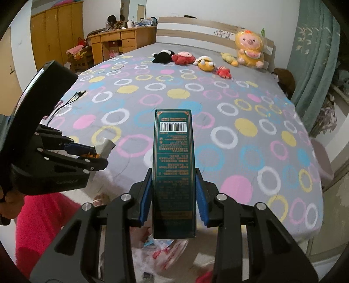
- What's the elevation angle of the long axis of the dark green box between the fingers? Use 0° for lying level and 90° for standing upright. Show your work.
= Ends: lower (173,239); upper (174,109)
Axis, upper to lower (right, down, forward): [0.00, 0.93, -0.36]
Up: [0.07, -0.65, -0.76]
Result: 19 degrees
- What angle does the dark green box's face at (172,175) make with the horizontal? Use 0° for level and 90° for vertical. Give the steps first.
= Normal (right, down, forward): [-0.02, -0.36, -0.93]
Up: [0.07, -0.65, -0.76]
Result: 20 degrees
